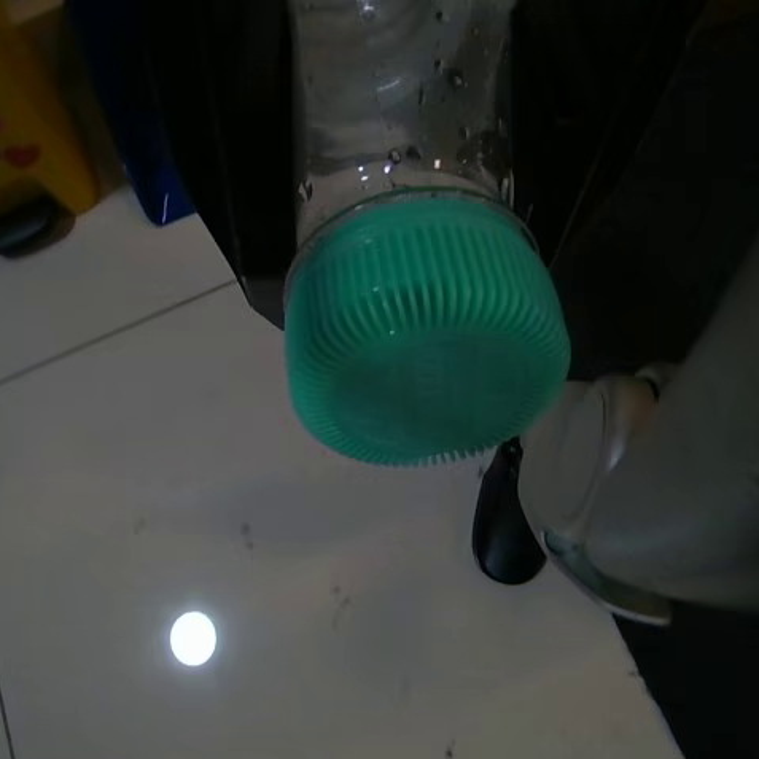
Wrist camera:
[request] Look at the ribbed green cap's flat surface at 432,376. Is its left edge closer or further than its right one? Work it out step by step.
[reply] Normal (right, down, forward): [0.11, 0.72, -0.69]
Result: closer
